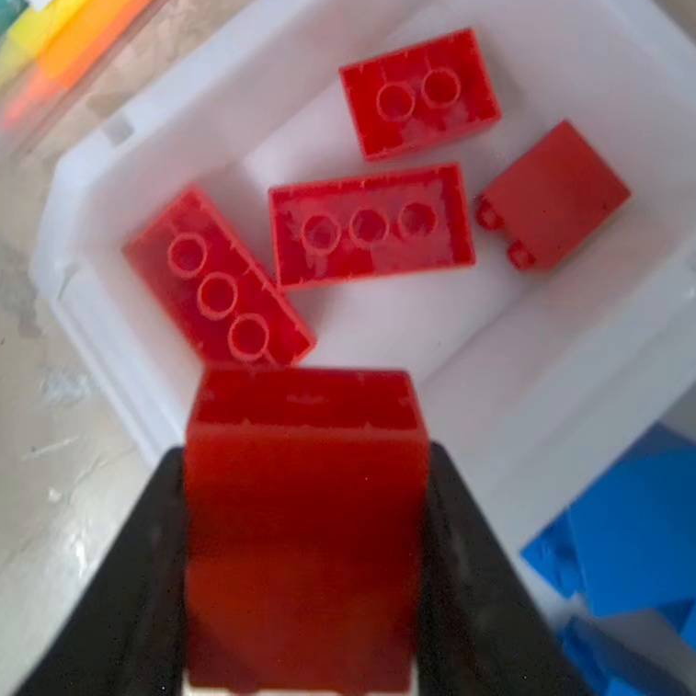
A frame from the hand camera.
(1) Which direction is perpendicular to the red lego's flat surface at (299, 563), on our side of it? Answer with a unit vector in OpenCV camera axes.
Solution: [0.04, 0.41, -0.91]
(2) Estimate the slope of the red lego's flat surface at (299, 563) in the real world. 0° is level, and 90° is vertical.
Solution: 18 degrees.
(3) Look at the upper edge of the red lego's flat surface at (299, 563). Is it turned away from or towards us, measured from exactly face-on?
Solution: Towards.
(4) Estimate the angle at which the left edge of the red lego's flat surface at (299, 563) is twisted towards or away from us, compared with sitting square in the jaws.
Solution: 2 degrees away.
